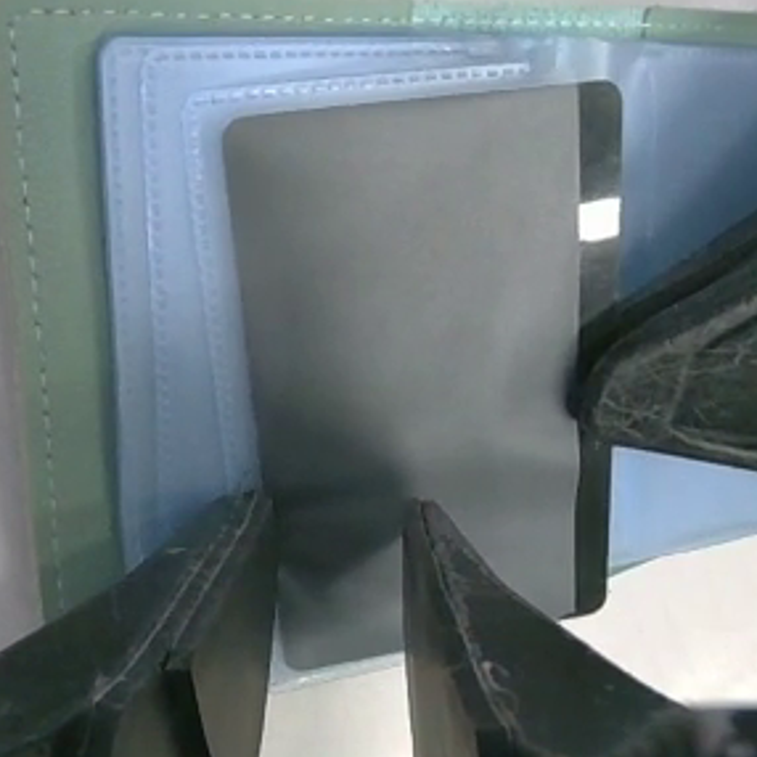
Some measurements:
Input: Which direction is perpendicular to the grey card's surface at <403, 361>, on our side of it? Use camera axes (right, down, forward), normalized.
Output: x=0.39, y=0.26, z=-0.88
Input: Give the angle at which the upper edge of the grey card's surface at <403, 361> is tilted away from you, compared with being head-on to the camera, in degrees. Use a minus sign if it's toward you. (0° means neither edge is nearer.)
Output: -16
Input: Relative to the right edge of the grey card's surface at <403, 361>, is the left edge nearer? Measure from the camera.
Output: Yes.
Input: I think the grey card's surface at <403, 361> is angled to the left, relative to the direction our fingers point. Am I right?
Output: No.
